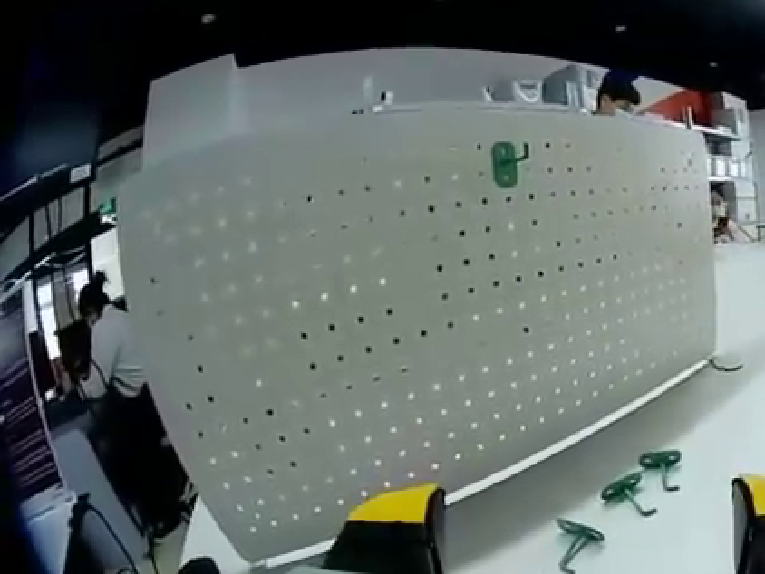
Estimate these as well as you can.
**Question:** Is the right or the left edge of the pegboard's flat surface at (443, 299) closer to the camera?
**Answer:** left

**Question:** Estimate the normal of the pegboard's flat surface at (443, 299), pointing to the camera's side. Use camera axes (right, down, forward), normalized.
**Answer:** (0.16, 0.08, -0.98)

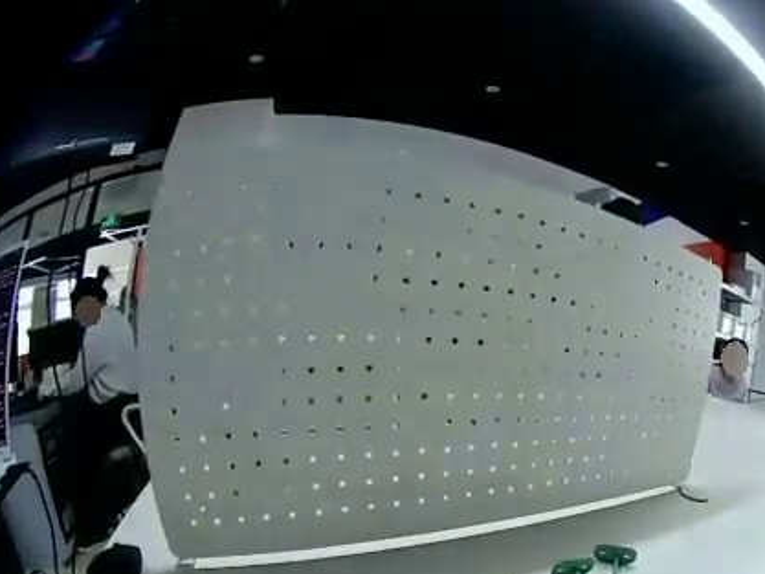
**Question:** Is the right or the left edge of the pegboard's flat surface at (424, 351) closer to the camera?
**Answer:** left

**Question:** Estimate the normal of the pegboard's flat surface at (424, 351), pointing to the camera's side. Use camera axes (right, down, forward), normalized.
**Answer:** (0.18, -0.07, -0.98)

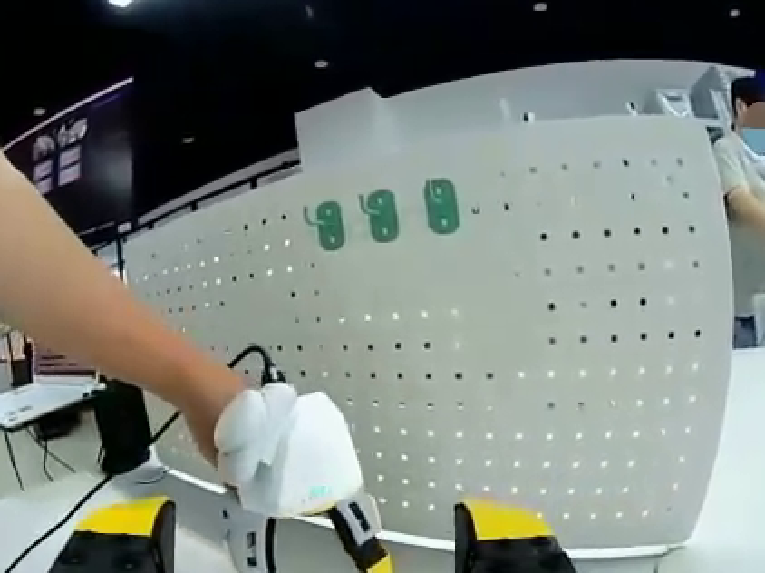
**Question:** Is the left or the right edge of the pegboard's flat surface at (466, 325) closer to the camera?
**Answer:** right

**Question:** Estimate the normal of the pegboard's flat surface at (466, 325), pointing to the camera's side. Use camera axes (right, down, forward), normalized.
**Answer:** (-0.38, 0.05, -0.92)

